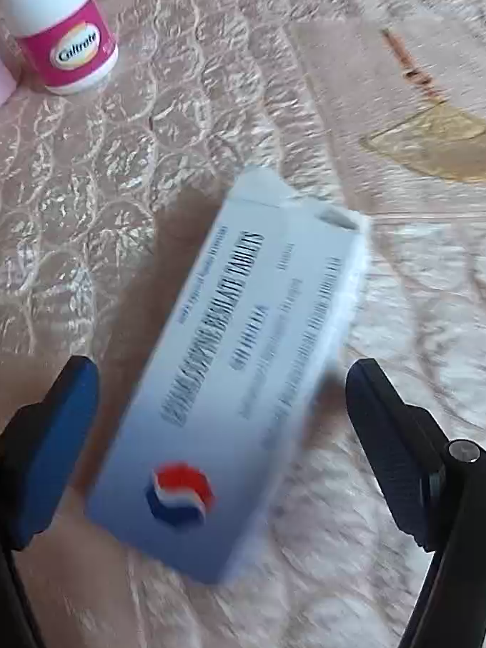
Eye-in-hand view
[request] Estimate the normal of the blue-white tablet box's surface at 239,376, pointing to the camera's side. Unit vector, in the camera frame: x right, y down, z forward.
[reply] (-0.20, -0.25, -0.95)
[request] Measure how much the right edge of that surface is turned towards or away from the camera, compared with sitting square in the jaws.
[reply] towards by 15 degrees
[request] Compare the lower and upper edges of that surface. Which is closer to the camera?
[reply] lower
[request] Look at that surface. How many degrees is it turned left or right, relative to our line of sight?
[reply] left by 12 degrees
